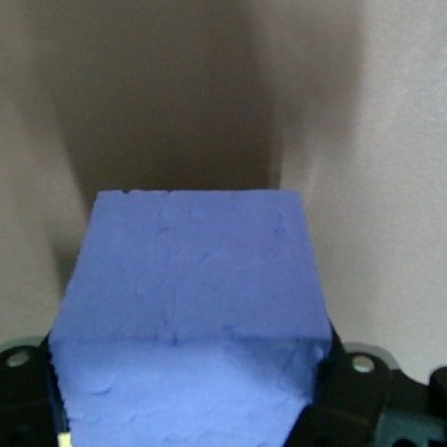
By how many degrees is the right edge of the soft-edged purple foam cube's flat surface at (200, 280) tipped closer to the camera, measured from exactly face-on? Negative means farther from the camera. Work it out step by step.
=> Normal (right, down, forward): x=0.07, y=-0.79, z=-0.61
Result: -3
